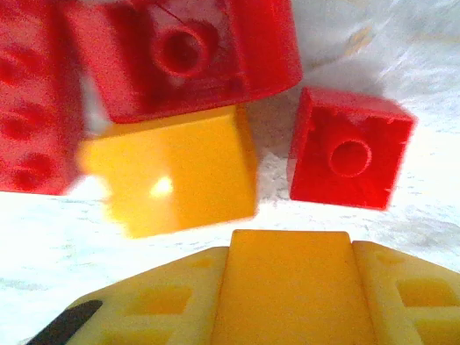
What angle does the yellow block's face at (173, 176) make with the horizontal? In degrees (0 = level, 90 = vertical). 1°
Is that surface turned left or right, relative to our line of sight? left
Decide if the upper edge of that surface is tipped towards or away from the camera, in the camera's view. towards
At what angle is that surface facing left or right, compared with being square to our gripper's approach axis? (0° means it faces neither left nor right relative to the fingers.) right by 5°
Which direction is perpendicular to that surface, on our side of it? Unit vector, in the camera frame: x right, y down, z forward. x=-0.08, y=0.46, z=-0.89
